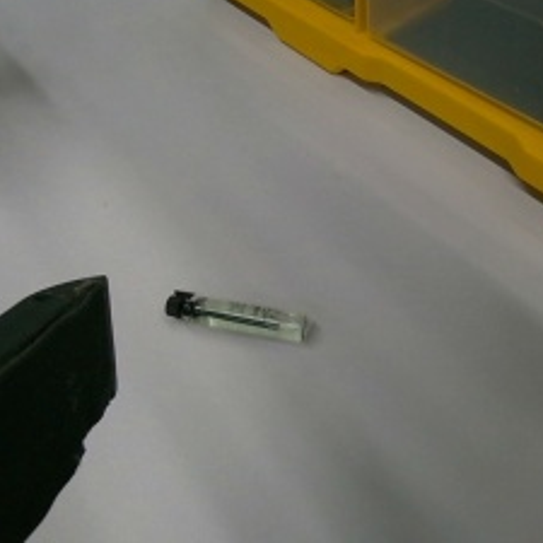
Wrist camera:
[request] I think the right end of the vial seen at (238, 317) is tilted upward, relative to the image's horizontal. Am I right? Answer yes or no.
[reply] No
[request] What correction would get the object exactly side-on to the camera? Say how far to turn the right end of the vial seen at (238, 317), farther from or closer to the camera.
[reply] Turn it 15° farther from the camera
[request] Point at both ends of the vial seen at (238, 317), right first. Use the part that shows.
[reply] (308, 331) and (166, 302)
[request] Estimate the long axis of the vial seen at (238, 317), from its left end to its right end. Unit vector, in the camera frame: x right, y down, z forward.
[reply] x=0.96, y=0.19, z=-0.22
